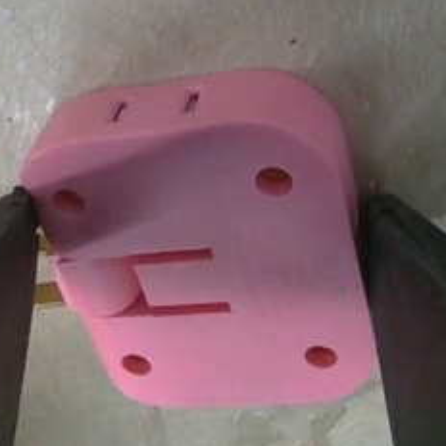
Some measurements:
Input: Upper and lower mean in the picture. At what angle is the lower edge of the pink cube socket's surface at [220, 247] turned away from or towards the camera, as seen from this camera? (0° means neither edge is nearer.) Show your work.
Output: Normal (right, down, forward): (-0.14, 0.62, -0.77)
Result: away from the camera by 40 degrees
